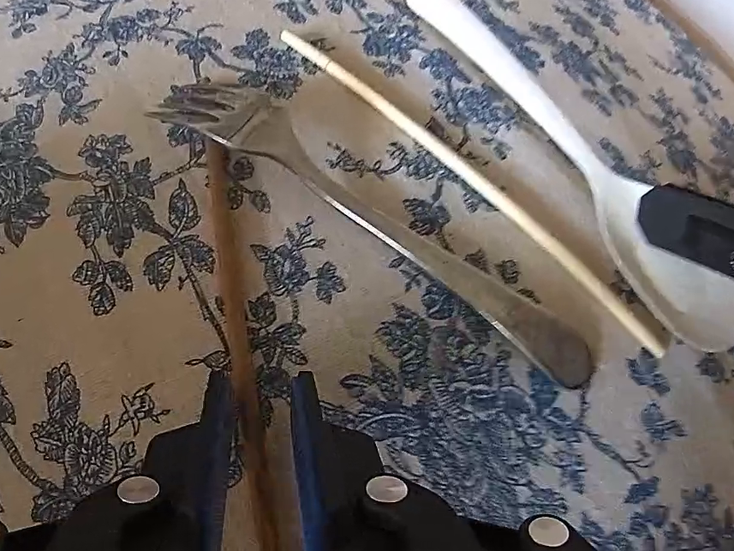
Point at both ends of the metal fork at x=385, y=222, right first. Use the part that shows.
x=588, y=379 and x=170, y=77
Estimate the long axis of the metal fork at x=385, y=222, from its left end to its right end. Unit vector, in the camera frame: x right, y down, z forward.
(0.80, 0.59, -0.09)
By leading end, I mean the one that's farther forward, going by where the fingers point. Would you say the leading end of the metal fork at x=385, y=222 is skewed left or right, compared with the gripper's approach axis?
Left.
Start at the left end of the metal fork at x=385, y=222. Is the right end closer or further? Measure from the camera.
Closer.
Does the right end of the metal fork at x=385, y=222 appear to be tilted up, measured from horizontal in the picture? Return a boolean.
False
